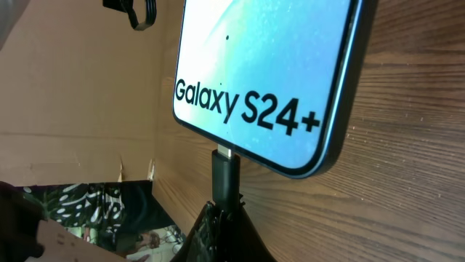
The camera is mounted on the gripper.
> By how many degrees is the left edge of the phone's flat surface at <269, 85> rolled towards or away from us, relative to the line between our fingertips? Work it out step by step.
Normal (right, down, forward): (-0.70, -0.03, -0.71)
Line between the fingertips: (1.00, 0.01, 0.00)
Result: 45° away.
